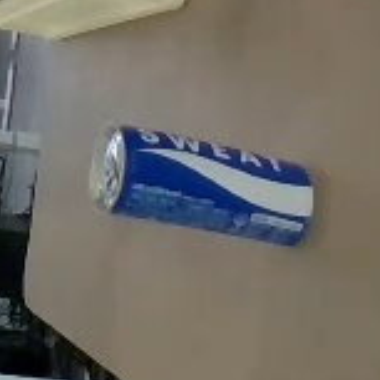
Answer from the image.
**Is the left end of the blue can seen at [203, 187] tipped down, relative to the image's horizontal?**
nope

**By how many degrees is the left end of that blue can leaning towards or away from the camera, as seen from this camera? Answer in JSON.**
{"direction": "towards", "degrees": 23}

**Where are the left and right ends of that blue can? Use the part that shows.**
[91, 166] and [315, 212]

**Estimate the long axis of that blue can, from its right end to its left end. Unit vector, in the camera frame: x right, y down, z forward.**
(-0.91, -0.16, -0.38)

